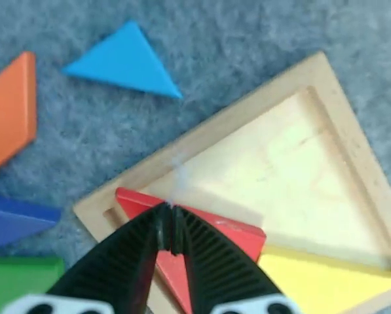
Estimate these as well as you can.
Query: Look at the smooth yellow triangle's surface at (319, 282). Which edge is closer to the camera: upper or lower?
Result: Upper.
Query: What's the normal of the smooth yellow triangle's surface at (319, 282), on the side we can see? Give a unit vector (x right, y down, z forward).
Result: x=0.04, y=0.30, z=-0.95
